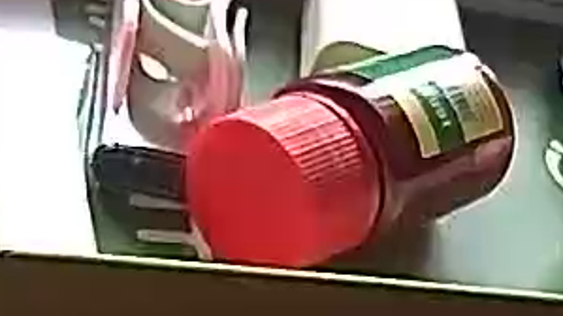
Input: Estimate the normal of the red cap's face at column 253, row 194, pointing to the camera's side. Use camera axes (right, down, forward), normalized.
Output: (-0.55, 0.16, -0.82)
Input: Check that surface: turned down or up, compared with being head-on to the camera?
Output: Down
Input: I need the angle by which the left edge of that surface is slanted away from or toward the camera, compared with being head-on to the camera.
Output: 36° away from the camera
